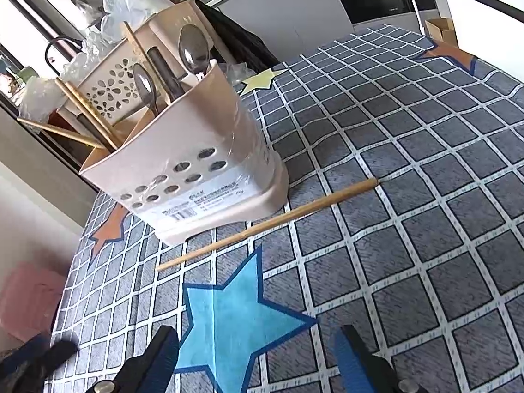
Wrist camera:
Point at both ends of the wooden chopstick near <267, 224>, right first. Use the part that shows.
<378, 181> and <156, 271>
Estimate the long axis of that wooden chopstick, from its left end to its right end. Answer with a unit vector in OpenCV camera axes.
x=0.87, y=-0.39, z=-0.31
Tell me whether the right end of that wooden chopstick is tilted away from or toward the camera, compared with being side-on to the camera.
toward
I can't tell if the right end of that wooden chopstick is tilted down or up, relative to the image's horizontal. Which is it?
up
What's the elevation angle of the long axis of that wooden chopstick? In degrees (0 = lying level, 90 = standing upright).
1 deg
